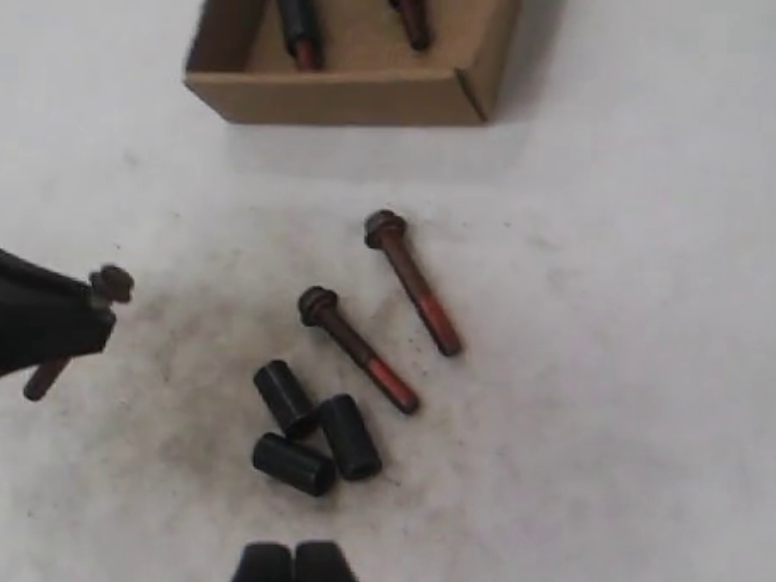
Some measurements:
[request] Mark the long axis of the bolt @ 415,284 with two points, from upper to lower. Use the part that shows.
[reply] 375,213 and 455,355
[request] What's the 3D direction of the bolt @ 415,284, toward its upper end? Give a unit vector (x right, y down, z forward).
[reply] x=-0.42, y=-0.78, z=0.47
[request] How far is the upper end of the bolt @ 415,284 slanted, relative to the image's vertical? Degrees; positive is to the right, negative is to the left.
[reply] -29
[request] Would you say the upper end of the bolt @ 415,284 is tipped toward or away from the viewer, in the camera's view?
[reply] away
